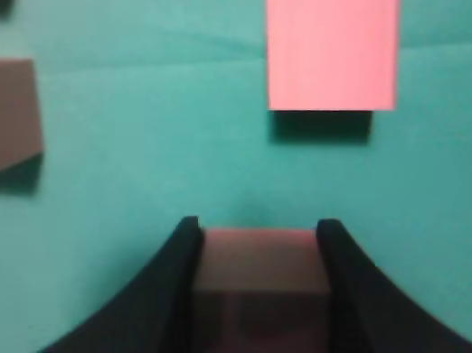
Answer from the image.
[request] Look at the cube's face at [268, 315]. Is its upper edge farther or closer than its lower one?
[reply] closer
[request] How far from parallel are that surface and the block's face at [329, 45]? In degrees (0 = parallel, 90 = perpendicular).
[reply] 9°
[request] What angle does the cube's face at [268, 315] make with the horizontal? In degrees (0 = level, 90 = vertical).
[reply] 9°
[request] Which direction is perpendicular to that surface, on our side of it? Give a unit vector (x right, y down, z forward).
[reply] (-0.04, 0.21, -0.98)
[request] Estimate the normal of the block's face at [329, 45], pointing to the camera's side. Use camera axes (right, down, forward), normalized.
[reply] (-0.14, 0.33, -0.93)
